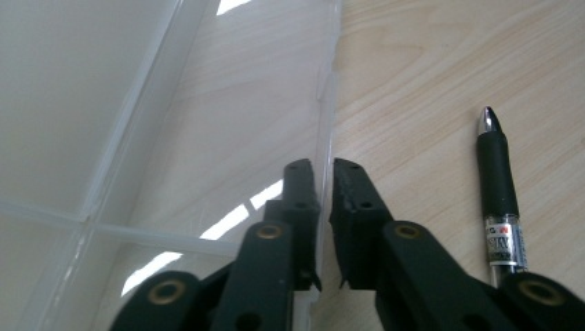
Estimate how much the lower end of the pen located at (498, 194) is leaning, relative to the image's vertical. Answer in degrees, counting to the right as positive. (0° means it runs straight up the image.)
8
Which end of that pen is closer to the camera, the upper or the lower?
The lower end
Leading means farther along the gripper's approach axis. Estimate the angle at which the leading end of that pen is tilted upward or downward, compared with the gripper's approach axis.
Upward by 47°
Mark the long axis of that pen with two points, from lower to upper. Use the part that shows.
(512, 287) and (485, 108)
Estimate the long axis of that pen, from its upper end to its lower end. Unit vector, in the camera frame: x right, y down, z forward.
(-0.15, 0.89, -0.43)
